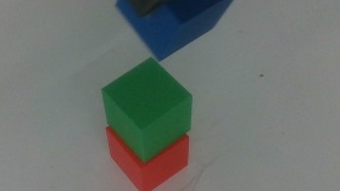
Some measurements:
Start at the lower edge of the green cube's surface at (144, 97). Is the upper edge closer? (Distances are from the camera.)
no

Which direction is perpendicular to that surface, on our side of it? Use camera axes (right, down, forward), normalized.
[0.02, -0.50, -0.86]

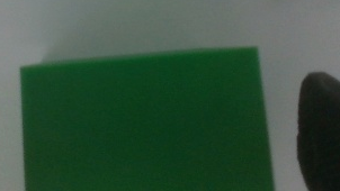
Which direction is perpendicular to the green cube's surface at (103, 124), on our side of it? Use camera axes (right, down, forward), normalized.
[0.10, -0.01, -0.99]

